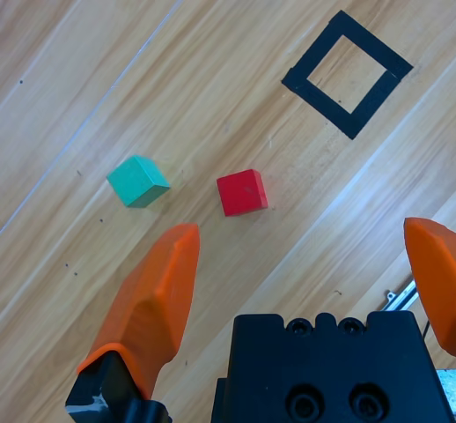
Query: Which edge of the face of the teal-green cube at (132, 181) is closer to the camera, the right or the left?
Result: The right edge
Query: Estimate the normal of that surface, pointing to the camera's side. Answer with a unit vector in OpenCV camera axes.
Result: (-0.25, -0.02, -0.97)
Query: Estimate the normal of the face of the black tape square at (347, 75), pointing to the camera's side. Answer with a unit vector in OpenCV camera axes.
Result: (-0.25, -0.01, -0.97)
